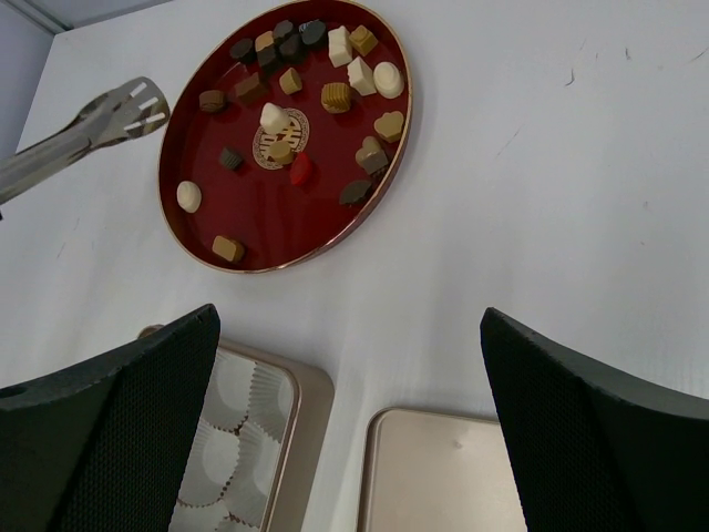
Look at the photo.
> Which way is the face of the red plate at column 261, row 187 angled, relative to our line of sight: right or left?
Left
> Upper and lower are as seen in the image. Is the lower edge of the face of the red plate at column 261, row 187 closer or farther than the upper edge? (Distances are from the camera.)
Closer
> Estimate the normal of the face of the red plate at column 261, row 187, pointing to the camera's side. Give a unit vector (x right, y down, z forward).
(-0.41, -0.23, -0.88)
